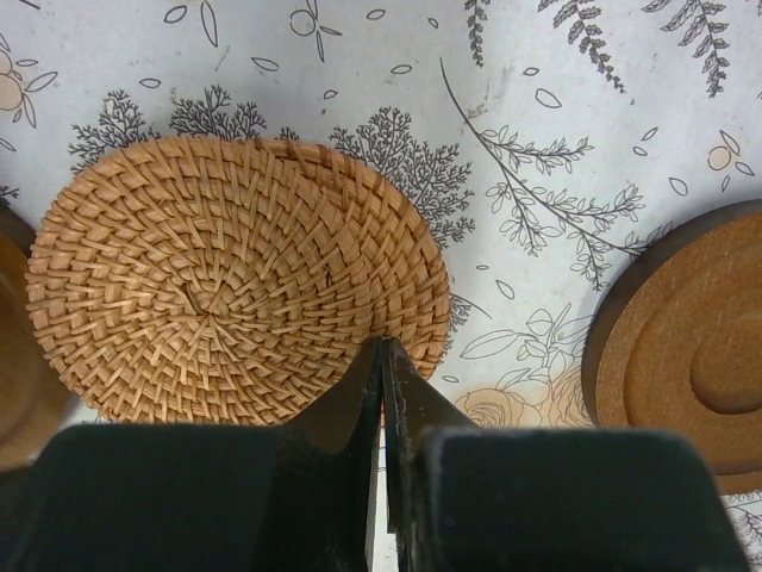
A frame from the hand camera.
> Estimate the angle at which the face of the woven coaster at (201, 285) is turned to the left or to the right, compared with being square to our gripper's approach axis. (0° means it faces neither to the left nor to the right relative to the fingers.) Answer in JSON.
{"direction": "right", "degrees": 5}
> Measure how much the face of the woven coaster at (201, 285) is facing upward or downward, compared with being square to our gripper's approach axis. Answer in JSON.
{"direction": "up", "degrees": 32}
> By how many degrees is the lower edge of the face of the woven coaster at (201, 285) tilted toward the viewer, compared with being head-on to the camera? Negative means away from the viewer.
-18
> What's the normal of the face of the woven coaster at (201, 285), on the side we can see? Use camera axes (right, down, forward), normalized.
[0.06, 0.30, -0.95]
